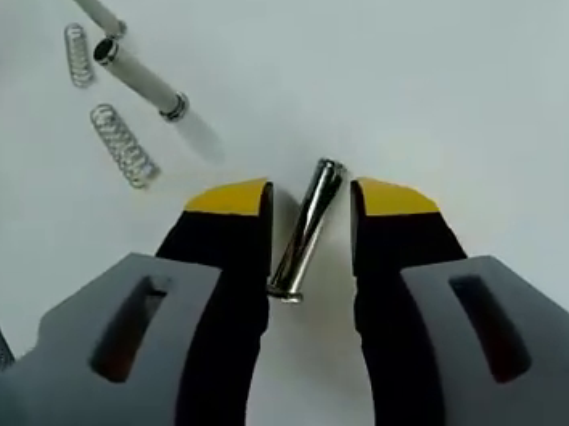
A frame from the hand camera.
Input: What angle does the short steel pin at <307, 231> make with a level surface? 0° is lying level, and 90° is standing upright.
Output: 6°
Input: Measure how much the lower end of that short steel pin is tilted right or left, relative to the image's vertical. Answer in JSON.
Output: {"direction": "left", "degrees": 20}
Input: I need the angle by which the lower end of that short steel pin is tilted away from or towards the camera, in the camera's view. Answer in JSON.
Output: {"direction": "towards", "degrees": 5}
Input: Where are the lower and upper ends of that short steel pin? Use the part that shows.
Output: <280, 300> and <332, 160>
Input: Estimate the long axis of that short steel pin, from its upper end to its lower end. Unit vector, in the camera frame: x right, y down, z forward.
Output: [-0.35, 0.93, -0.11]
